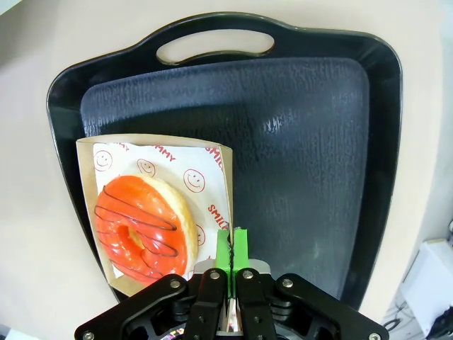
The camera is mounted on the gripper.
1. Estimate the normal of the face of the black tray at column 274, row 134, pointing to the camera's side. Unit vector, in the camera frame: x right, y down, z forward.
[-0.02, 0.37, -0.93]
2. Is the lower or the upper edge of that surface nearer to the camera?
upper
